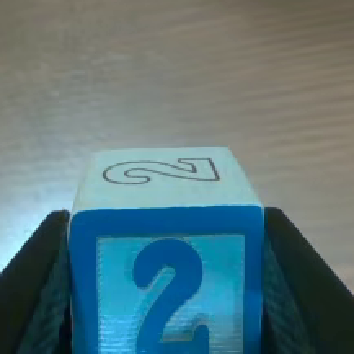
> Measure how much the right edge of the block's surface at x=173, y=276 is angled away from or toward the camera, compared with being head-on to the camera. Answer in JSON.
{"direction": "away", "degrees": 6}
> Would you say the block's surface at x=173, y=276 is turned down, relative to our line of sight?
yep
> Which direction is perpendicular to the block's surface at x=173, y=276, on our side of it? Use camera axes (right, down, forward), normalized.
(0.10, 0.25, -0.96)
